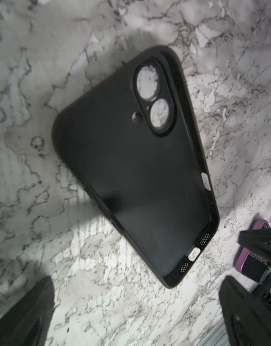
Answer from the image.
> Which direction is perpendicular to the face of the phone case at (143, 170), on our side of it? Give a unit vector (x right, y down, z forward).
[0.58, 0.24, -0.78]
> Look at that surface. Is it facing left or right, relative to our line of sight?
Right.
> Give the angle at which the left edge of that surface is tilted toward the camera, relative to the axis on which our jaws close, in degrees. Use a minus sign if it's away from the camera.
35
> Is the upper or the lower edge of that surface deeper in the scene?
The lower edge.
